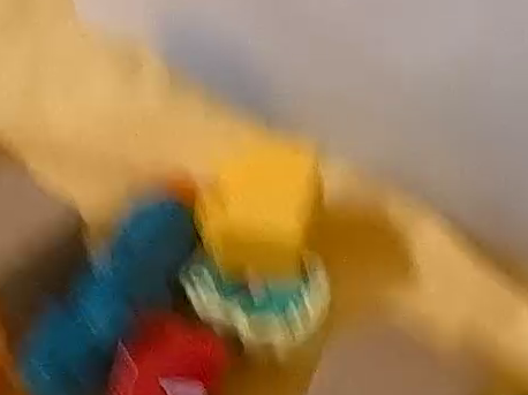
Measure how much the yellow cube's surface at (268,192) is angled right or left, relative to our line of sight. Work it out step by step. Normal (right, down, forward): x=-0.09, y=-0.69, z=-0.72
Result: 6° left.
